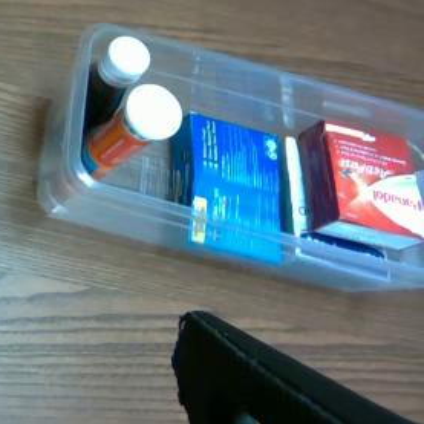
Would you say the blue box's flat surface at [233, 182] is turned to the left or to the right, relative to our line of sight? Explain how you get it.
Normal (right, down, forward): (0.59, -0.28, -0.76)
Result: right
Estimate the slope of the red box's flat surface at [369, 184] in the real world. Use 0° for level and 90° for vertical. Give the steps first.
Normal (right, down, forward): (0.57, -0.29, -0.77)
Up: (0.59, -0.27, -0.76)
Result: 1°
